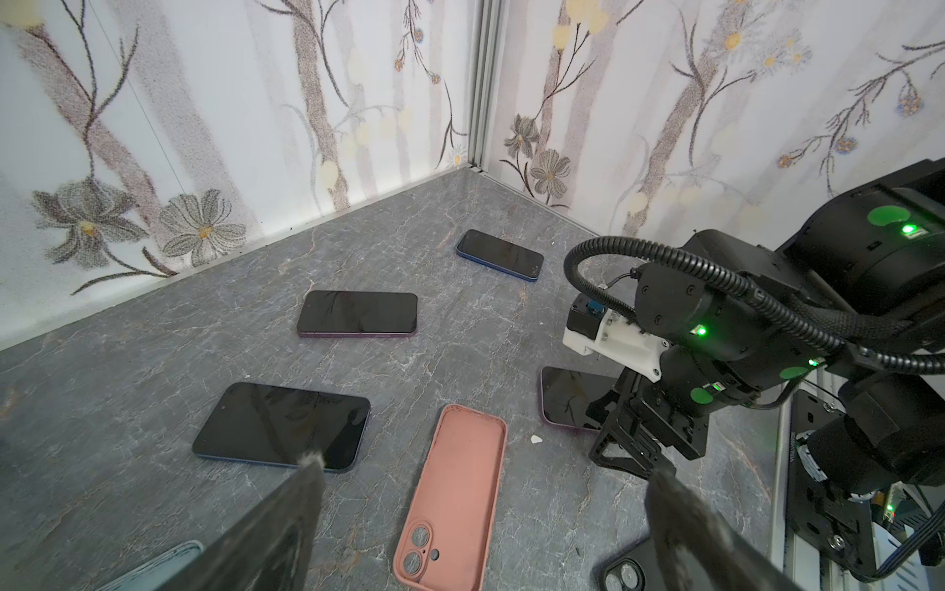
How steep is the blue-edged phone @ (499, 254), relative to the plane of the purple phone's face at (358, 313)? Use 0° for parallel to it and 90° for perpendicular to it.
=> 0°
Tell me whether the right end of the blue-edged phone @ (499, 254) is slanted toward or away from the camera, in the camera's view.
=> toward
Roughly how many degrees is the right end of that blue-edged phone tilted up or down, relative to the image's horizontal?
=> 21° down
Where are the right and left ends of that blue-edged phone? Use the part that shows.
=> (540, 270) and (458, 239)
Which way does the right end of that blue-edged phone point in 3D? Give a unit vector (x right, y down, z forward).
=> (0.92, 0.35, -0.18)
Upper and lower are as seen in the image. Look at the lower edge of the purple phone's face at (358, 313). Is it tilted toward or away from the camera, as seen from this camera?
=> toward
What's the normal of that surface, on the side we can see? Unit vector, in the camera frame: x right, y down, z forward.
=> (0.14, -0.70, -0.69)
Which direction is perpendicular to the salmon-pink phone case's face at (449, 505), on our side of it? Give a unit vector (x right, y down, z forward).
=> (0.10, -0.72, -0.69)
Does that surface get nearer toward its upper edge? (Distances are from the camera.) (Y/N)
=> N
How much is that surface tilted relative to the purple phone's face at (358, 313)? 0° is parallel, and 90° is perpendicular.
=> 3°
